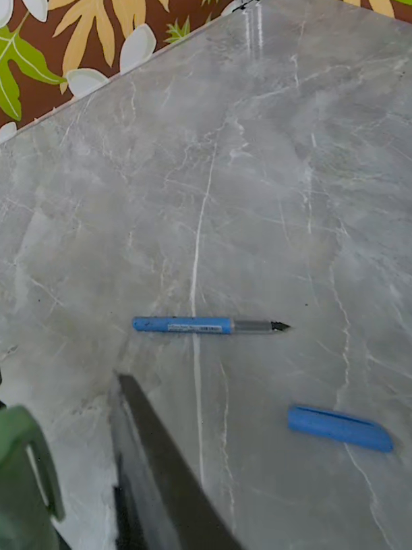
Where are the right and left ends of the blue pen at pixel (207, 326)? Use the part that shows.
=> (290, 327) and (132, 324)
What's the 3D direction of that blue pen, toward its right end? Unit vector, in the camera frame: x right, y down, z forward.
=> (1.00, -0.06, -0.01)
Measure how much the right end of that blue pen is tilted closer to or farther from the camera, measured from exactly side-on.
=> closer by 1°
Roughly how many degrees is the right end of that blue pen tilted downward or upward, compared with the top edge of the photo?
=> down by 1°
